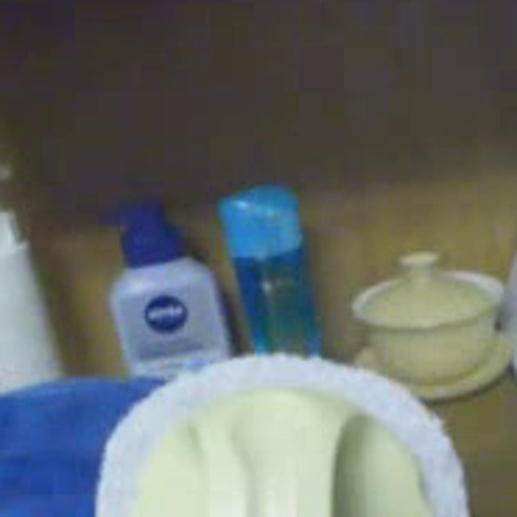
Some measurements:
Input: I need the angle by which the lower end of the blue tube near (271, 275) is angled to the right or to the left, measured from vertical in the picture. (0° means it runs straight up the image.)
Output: 12° to the right
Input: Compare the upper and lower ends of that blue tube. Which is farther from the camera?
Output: the lower end
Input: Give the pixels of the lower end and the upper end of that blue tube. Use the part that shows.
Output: (289, 361) and (253, 188)
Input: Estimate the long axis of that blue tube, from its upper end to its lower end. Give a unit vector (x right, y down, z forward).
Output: x=0.17, y=0.91, z=0.38
